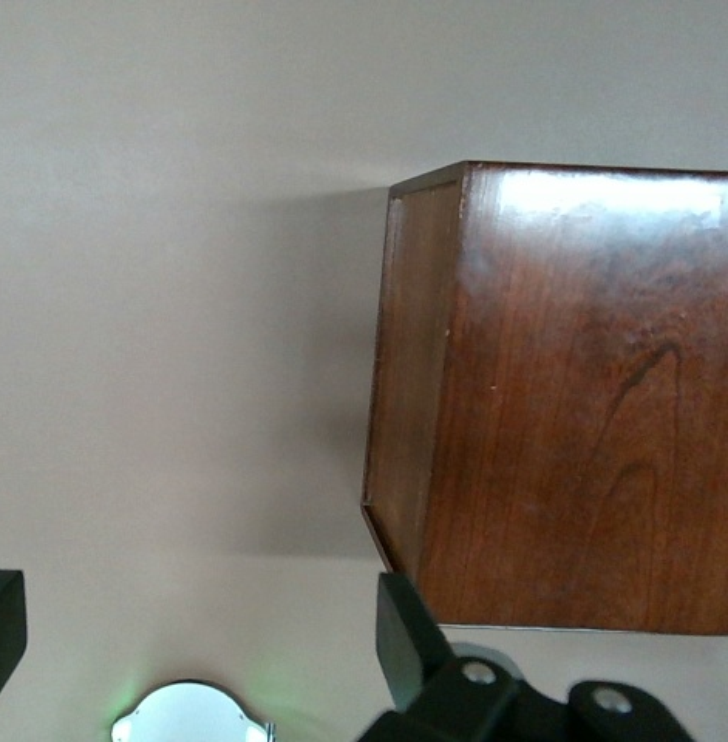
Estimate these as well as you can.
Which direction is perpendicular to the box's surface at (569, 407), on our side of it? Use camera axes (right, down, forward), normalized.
x=0.18, y=0.21, z=-0.96

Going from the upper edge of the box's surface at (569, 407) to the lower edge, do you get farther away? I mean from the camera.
yes

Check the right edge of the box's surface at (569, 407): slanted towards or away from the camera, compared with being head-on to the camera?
away from the camera

